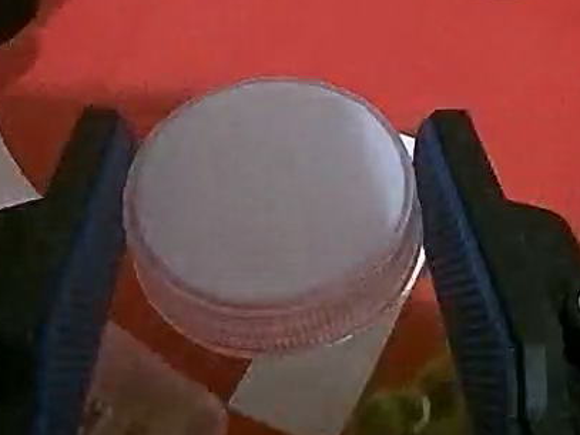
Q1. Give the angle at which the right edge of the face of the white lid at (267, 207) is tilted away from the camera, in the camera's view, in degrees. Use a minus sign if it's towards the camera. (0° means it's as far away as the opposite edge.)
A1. -6

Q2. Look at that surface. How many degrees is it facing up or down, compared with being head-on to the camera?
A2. 30° up.

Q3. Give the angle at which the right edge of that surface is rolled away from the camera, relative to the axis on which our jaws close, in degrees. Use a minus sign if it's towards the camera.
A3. -5

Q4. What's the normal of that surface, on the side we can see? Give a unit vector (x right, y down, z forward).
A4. x=-0.07, y=-0.49, z=-0.87

